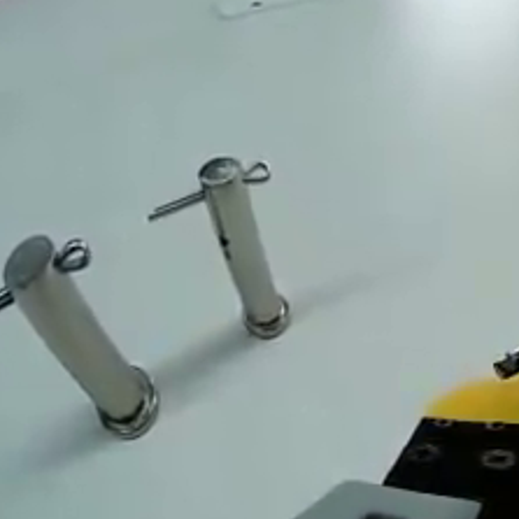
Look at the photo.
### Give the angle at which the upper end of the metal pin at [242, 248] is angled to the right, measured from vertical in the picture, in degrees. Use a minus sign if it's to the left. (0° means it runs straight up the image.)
-18

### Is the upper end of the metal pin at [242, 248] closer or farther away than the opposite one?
closer

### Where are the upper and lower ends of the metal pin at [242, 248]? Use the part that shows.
[216, 158] and [275, 336]

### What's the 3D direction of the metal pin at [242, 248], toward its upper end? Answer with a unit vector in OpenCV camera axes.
x=-0.22, y=-0.69, z=-0.69

